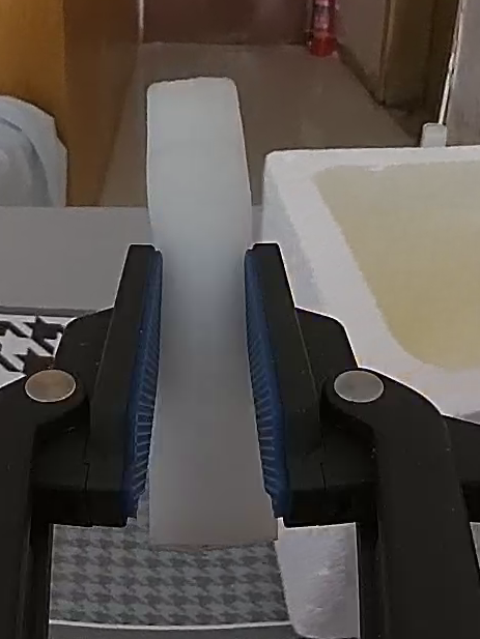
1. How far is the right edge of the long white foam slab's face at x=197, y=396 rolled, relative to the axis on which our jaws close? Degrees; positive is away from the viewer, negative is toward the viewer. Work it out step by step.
Normal (right, down, forward): [-0.05, -0.25, -0.97]
Line between the fingertips: [1.00, -0.01, 0.07]
Result: -7
